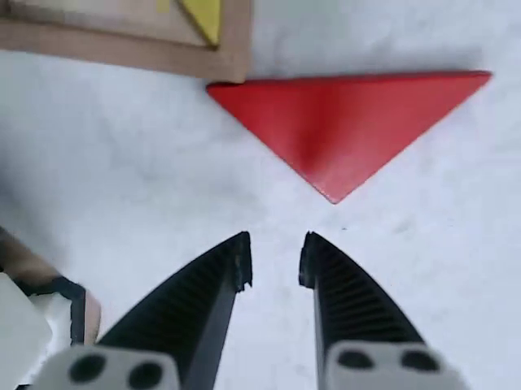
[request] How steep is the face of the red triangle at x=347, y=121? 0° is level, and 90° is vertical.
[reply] 1°
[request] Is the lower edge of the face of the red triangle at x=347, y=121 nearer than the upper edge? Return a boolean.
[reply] false
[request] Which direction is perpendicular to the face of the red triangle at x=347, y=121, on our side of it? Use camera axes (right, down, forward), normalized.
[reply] [-0.10, 0.50, -0.86]
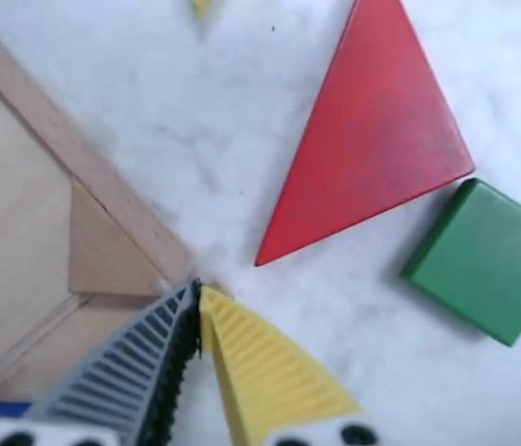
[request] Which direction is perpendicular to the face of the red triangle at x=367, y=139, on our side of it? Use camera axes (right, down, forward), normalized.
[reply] [-0.02, -0.01, -1.00]
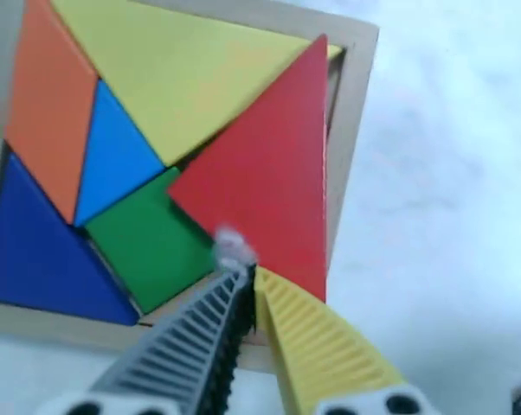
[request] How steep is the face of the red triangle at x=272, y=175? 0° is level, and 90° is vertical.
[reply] 6°
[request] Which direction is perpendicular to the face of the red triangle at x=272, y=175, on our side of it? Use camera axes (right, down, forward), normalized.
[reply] [-0.04, 0.01, -1.00]
